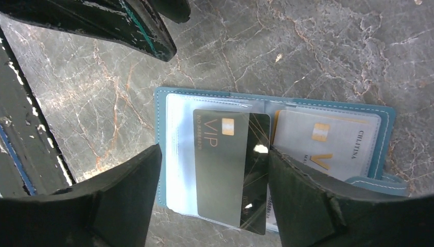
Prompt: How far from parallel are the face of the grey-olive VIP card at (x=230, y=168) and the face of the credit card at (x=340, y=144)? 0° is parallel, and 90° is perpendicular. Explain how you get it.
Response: Normal (right, down, forward): (-0.36, 0.25, -0.90)
Other normal: (-0.08, 0.13, -0.99)
Result: 18°

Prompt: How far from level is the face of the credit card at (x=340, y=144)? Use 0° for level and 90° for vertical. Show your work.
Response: Normal (right, down, forward): (-0.08, 0.13, -0.99)
Up: (-0.28, 0.23, -0.93)
Result: 13°

